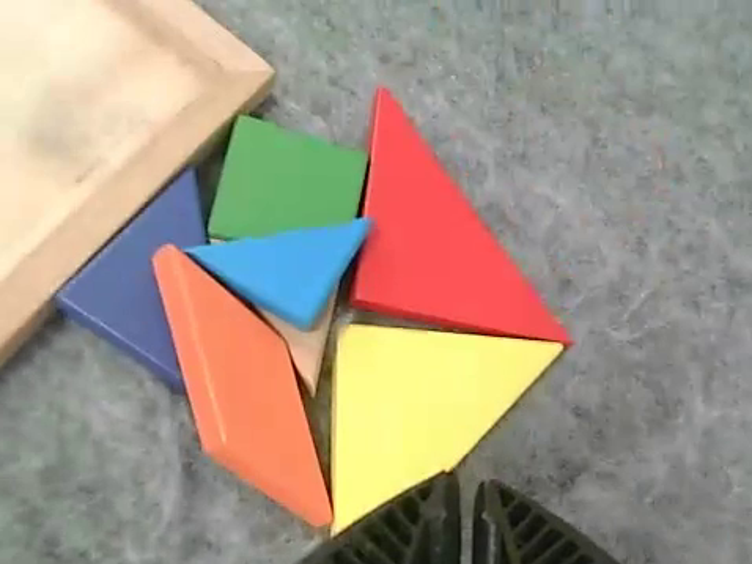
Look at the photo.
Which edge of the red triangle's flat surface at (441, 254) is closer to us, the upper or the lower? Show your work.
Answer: Normal (right, down, forward): (0.20, -0.30, -0.93)
Result: the lower edge
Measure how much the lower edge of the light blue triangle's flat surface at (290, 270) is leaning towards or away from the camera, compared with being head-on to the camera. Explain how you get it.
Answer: Normal (right, down, forward): (0.18, -0.31, -0.93)
Result: towards the camera by 19 deg
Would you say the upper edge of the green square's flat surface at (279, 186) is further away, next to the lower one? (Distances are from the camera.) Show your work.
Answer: Normal (right, down, forward): (0.22, -0.32, -0.92)
Result: yes
